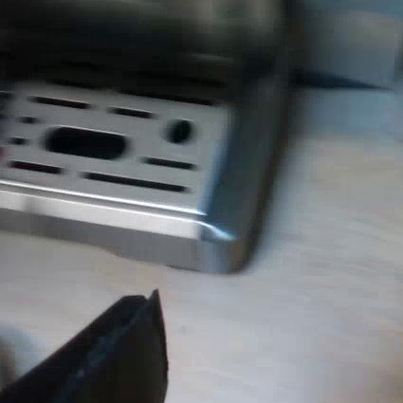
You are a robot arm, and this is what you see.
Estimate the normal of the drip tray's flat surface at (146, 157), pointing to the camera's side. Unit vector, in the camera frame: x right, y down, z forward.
x=-0.20, y=-0.41, z=-0.89
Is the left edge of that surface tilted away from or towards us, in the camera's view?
Away from us
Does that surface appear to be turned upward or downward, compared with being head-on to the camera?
Upward
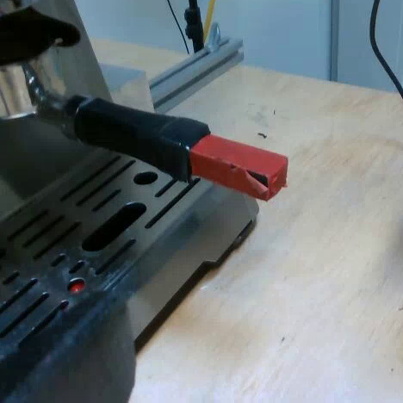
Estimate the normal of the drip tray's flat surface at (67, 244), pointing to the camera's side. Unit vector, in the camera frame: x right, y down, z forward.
x=-0.11, y=-0.79, z=-0.60
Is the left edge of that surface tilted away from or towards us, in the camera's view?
Away from us
